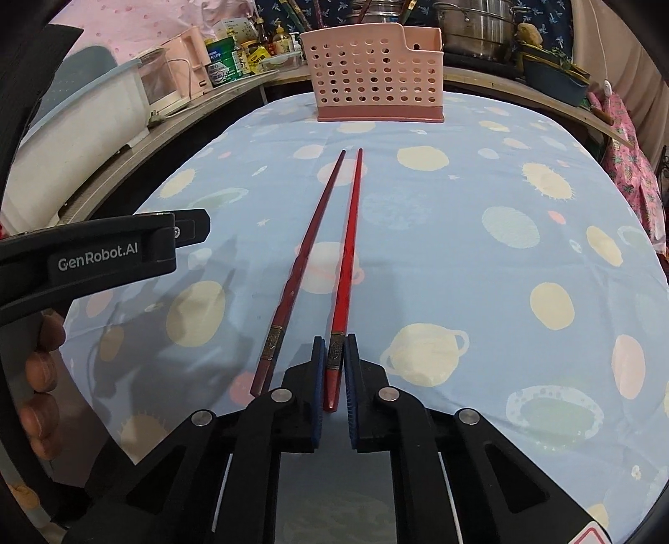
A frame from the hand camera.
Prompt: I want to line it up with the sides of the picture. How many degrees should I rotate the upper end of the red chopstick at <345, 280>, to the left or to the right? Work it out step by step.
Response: Ends: upper <360, 148>; lower <328, 411>
Result: Turn it 7° left.

